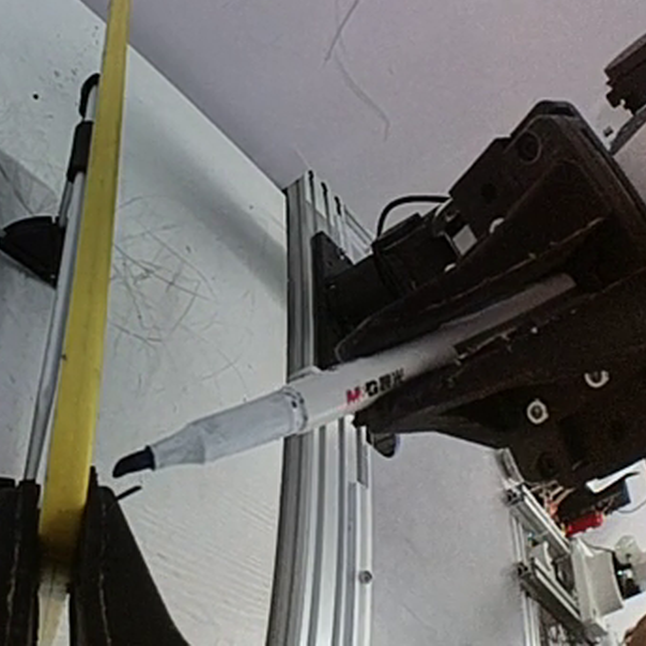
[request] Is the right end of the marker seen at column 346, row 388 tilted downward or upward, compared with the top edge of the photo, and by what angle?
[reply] 23 degrees up
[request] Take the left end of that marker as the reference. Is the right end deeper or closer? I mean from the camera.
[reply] Deeper
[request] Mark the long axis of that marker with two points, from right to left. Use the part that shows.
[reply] column 570, row 278 and column 112, row 471
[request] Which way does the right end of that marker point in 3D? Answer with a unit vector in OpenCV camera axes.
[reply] x=0.84, y=-0.29, z=0.46
